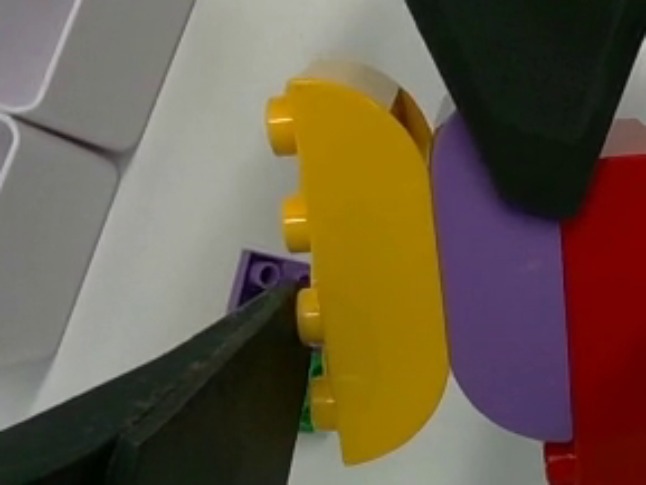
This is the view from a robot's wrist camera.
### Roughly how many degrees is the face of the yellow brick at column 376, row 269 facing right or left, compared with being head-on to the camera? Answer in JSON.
{"direction": "left", "degrees": 5}

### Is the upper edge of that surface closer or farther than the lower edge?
Closer.

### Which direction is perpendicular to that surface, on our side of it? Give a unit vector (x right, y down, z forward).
x=-0.14, y=0.29, z=-0.95

